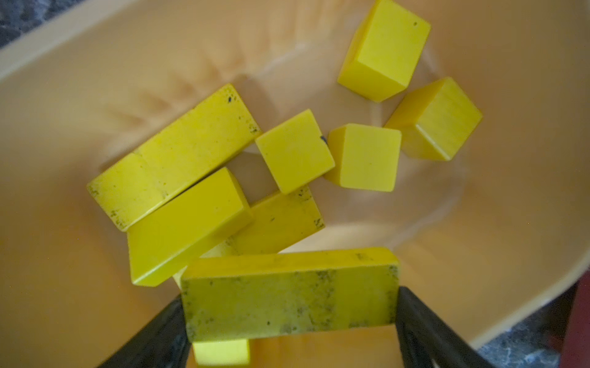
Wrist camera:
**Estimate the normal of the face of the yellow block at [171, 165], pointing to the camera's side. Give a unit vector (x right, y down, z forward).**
x=0.13, y=0.15, z=-0.98

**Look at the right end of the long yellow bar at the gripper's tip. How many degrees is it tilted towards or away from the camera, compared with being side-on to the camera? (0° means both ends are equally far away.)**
4° away

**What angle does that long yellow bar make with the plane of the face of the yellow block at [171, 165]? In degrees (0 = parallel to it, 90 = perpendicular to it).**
2°

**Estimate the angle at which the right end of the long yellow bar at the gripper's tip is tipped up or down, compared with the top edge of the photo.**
5° up

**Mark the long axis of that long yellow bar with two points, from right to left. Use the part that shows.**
[405, 287] and [177, 305]

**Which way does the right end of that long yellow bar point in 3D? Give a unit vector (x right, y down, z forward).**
x=1.00, y=-0.03, z=0.09

